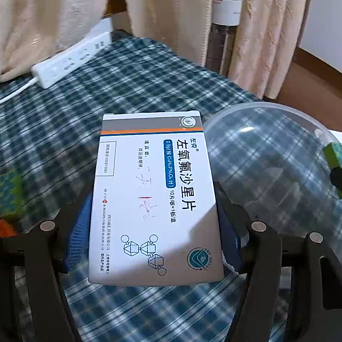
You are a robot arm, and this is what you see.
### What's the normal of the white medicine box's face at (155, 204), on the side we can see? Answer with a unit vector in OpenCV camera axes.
(0.09, -0.39, -0.92)

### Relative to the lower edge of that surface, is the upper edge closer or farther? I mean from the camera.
Farther

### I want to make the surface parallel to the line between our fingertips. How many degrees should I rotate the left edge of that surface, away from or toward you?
0°

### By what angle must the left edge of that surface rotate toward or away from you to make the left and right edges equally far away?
Turn it 1° away from me

